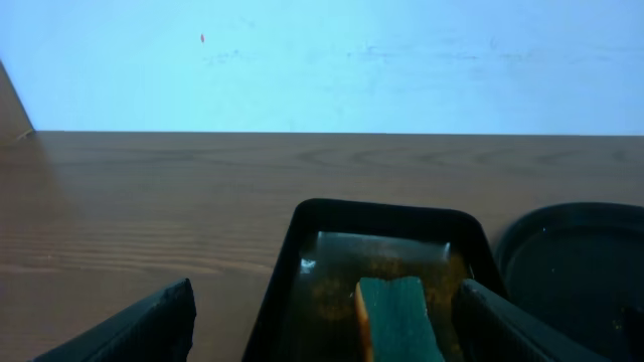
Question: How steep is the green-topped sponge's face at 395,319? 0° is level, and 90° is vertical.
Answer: 4 degrees

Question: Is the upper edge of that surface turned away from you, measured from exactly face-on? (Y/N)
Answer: Y

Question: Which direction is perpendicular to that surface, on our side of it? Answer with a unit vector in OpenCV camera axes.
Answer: [-0.05, -0.83, -0.56]

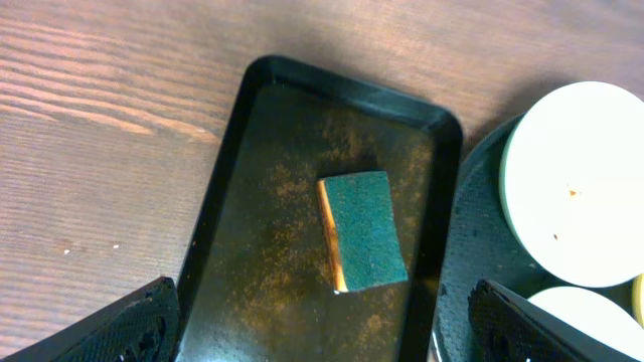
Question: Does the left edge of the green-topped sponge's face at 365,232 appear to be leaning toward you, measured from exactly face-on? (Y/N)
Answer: Y

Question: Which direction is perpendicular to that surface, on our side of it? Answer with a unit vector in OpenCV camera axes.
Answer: [0.14, -0.19, -0.97]

